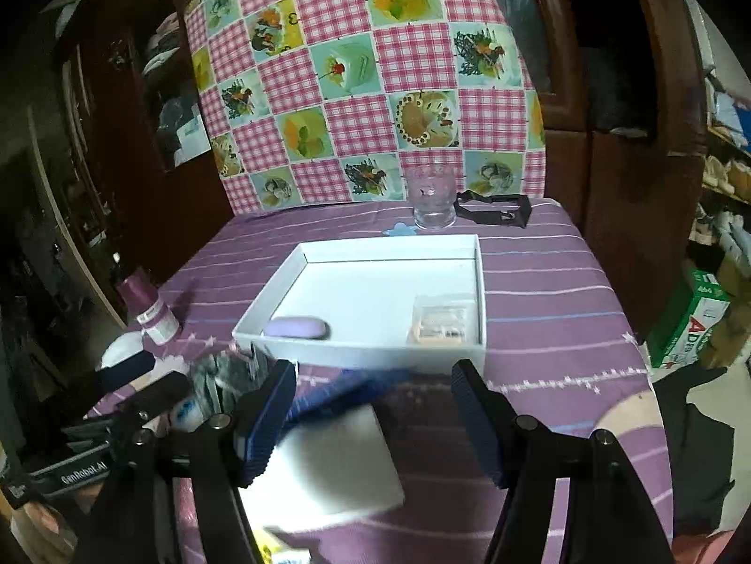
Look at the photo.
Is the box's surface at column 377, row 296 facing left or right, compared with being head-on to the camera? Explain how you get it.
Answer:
Normal (right, down, forward): [-0.21, -0.79, -0.57]
Result: Left.
